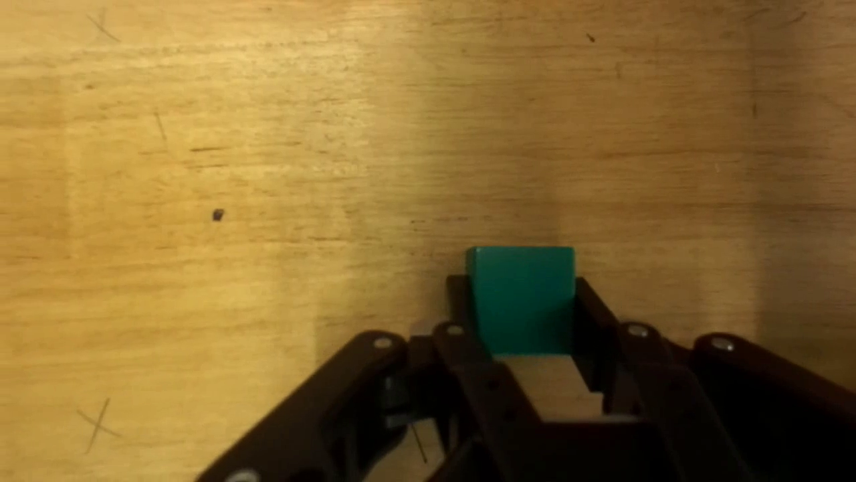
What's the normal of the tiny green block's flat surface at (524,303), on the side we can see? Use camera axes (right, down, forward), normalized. x=0.02, y=-0.07, z=-1.00
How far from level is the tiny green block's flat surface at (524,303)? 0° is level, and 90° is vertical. 2°.
